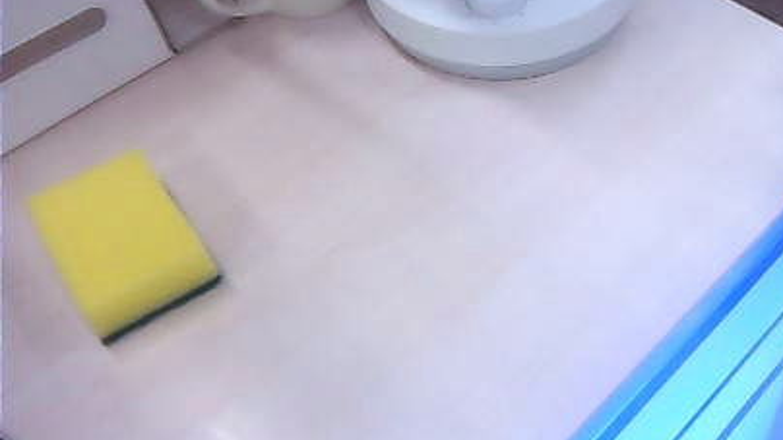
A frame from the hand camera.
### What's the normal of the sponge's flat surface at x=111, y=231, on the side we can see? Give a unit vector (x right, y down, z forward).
x=-0.17, y=-0.59, z=-0.79

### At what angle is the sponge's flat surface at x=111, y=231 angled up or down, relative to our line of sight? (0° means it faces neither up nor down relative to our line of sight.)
Up by 39 degrees

